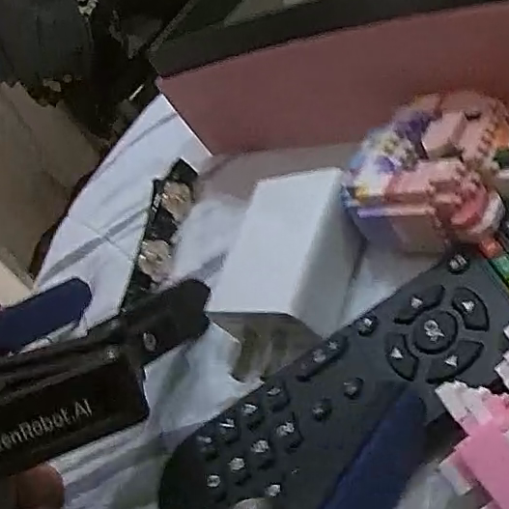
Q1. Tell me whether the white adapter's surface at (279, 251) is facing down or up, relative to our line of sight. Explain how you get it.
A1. Normal (right, down, forward): (-0.62, -0.53, -0.58)
Result: up

